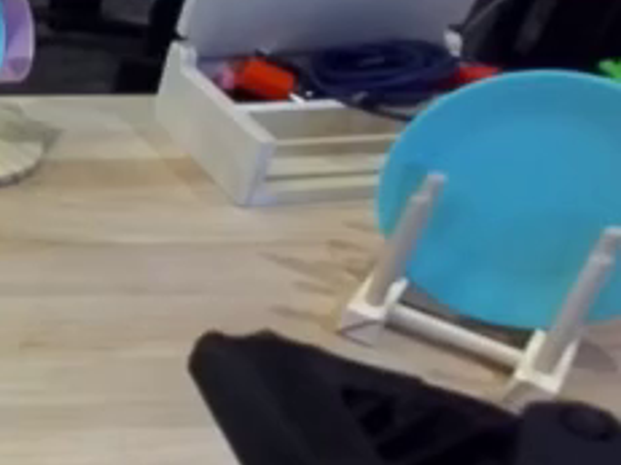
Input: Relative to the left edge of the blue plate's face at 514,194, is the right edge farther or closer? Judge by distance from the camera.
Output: Closer.
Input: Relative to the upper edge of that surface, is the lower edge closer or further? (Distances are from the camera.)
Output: Further.
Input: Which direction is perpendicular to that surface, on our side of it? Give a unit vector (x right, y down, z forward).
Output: [-0.30, 0.27, -0.91]
